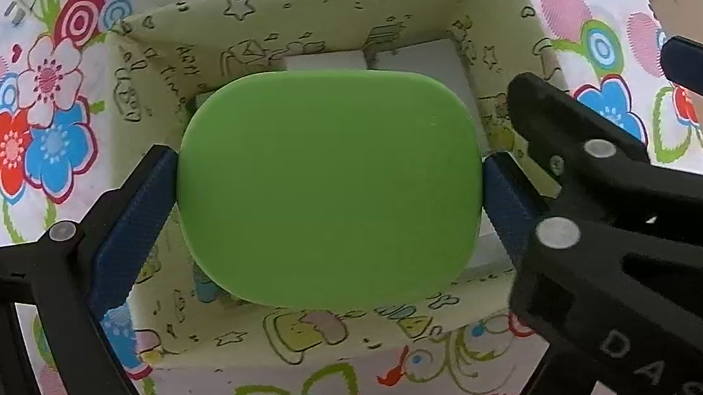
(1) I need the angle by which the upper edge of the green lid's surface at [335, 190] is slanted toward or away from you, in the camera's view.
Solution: Toward me by 8 deg.
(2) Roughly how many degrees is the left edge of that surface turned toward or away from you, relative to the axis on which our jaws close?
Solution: Away from me by 1 deg.
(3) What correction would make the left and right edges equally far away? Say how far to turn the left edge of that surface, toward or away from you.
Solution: Turn it away from me by 1 deg.
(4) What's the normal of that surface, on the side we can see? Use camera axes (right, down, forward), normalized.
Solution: (0.05, 0.16, -0.99)
